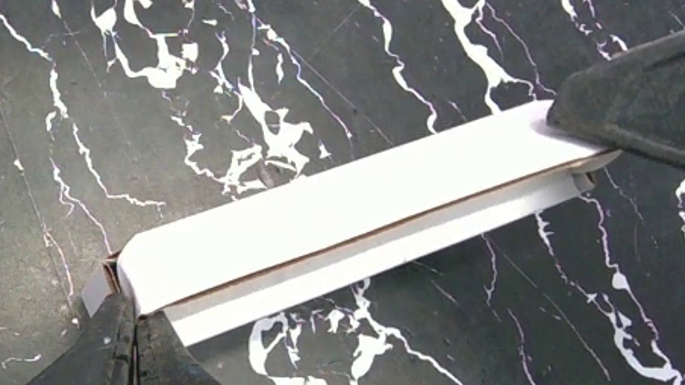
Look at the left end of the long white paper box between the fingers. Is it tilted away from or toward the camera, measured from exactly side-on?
toward the camera

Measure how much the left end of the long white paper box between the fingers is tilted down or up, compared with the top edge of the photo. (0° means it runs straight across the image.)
down by 19°

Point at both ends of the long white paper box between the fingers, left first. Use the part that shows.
(88,316) and (609,133)

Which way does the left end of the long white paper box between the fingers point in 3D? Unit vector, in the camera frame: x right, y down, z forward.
(-0.85, 0.29, -0.44)

